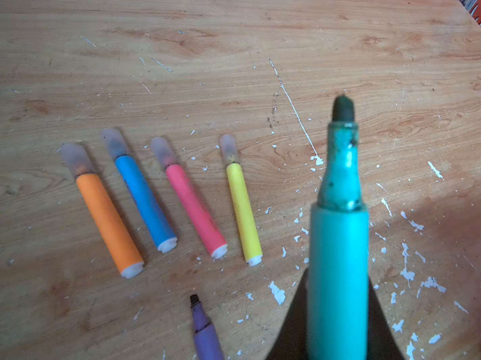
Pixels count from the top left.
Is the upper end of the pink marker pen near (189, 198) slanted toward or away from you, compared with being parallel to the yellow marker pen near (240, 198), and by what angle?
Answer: away from me by 1 degree
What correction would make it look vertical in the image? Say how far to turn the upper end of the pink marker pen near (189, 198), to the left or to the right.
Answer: turn it to the right by 30 degrees
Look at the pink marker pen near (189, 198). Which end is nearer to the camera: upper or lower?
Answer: the lower end
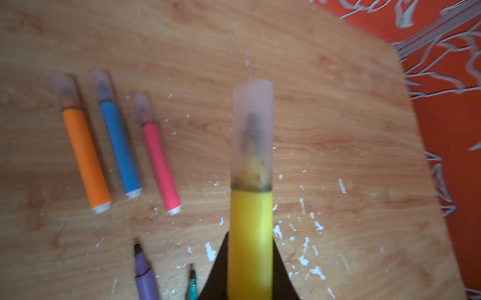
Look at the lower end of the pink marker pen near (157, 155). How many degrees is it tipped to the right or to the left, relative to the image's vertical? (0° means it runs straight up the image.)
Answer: to the right by 17 degrees
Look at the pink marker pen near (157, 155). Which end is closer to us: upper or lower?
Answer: the lower end
